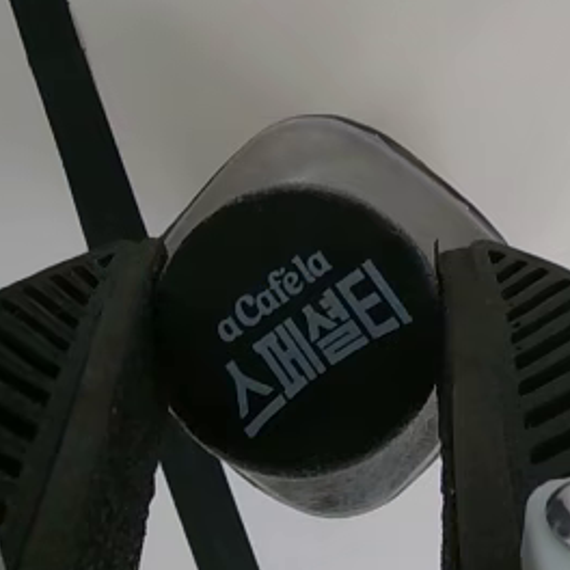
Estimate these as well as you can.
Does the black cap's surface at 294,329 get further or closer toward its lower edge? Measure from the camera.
Further.
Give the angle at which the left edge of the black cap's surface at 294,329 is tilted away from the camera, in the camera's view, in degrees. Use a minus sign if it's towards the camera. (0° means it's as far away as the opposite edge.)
10
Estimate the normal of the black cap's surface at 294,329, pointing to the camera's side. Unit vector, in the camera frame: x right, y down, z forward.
x=-0.18, y=0.10, z=-0.98
